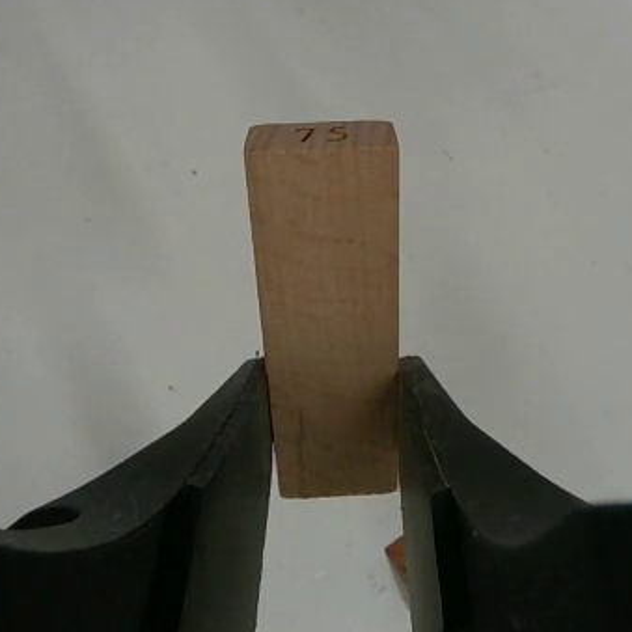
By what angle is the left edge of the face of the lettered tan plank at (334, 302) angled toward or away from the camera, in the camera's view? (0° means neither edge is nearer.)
0°

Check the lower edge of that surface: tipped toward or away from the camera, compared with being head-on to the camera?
away from the camera

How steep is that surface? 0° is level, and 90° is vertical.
57°

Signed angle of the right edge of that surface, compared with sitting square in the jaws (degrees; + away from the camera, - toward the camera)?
2

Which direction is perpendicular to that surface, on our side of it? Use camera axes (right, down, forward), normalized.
(-0.01, 0.50, -0.87)

